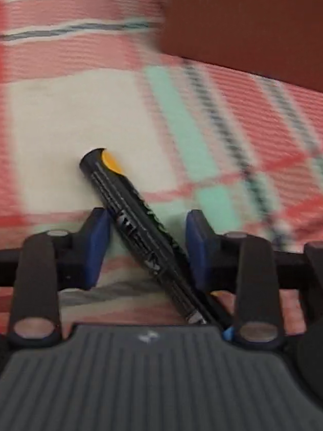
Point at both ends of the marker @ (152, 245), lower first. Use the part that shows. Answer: (217, 335) and (90, 151)
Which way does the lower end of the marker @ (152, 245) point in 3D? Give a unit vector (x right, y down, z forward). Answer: [0.55, 0.77, -0.32]
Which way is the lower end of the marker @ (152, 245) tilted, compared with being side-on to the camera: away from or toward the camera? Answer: Toward
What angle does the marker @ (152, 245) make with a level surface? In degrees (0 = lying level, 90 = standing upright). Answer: 3 degrees
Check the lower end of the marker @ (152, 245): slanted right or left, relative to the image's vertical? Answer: Right
